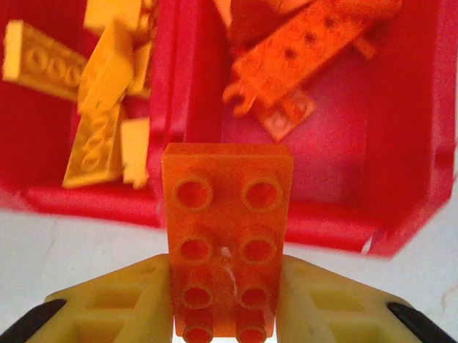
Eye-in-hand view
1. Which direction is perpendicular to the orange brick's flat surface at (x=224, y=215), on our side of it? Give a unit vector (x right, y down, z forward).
x=0.01, y=0.40, z=-0.92
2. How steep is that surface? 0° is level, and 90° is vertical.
23 degrees
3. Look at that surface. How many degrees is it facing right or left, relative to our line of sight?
0 degrees
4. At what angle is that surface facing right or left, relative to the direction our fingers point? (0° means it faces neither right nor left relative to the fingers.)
0 degrees
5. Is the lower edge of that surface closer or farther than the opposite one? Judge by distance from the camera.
Farther
